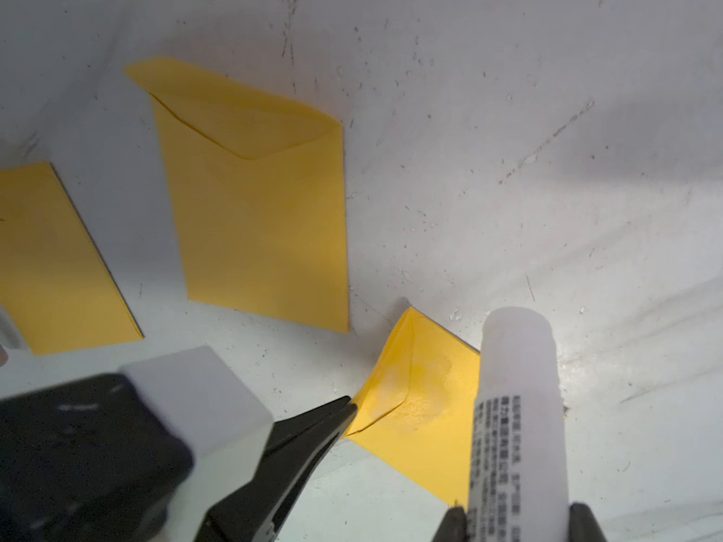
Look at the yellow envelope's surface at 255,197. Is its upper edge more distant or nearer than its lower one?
Nearer
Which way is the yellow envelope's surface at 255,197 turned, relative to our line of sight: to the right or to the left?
To the left
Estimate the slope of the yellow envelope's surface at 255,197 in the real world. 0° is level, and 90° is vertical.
1 degree
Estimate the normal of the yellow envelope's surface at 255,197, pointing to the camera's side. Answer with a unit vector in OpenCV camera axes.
[-0.51, 0.27, -0.82]
